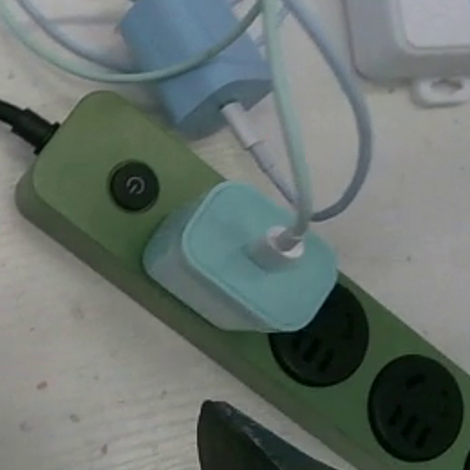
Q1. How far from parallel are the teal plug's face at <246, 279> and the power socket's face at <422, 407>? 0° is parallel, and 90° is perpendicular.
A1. 3 degrees.

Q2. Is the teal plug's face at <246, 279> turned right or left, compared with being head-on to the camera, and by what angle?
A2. 22 degrees right.

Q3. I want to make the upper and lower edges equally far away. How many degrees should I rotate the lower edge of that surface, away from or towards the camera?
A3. Turn it 8 degrees away from the camera.

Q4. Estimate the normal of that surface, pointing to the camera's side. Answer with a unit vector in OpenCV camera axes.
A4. x=0.36, y=-0.18, z=-0.91

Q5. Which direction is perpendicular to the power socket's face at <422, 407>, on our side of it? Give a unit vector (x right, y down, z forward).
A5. x=0.40, y=-0.16, z=-0.90

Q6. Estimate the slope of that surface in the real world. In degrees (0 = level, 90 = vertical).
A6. 2 degrees.

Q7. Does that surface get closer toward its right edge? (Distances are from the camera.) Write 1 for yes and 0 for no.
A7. 0

